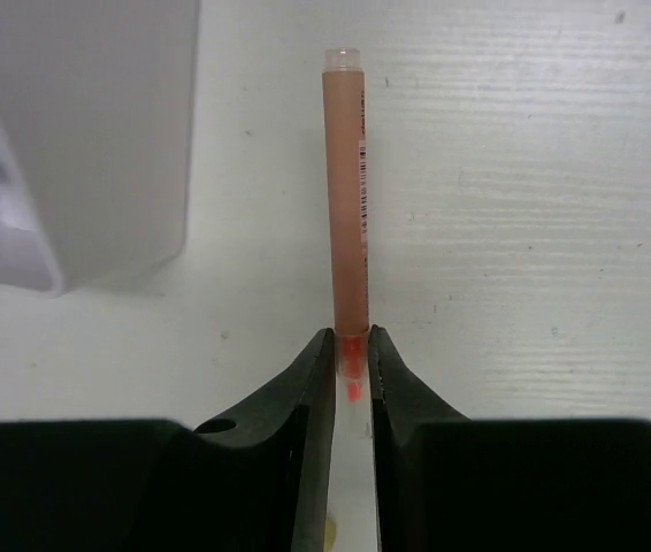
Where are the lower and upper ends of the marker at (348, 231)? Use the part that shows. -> (352, 401) and (344, 48)
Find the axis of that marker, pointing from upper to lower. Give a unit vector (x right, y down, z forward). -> (0.04, 0.96, 0.29)
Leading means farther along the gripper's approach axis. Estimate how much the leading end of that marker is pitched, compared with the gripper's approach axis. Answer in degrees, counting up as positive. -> 58
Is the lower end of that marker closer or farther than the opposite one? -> Farther
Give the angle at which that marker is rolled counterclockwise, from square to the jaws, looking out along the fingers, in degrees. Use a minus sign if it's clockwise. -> 0
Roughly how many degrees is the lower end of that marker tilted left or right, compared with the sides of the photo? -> Right by 1 degree
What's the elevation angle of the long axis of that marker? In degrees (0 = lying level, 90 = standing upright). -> 6 degrees
